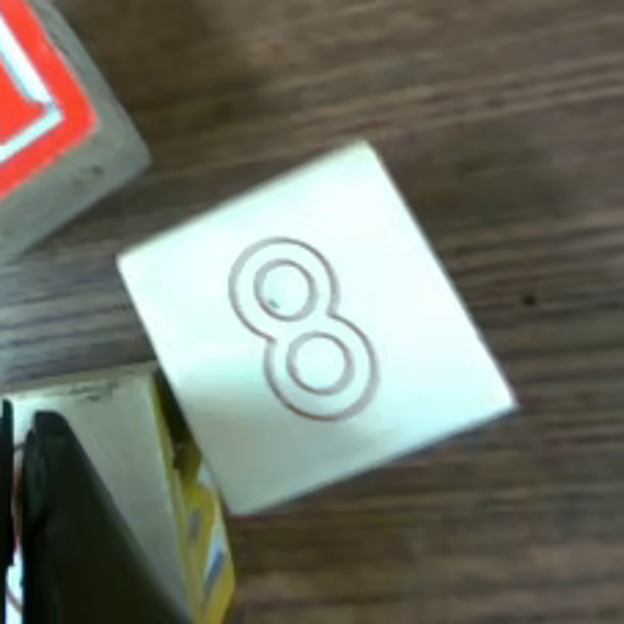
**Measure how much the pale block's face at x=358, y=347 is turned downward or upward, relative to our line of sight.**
4 degrees downward.

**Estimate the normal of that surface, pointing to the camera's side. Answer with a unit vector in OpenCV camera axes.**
(-0.04, 0.03, -1.00)

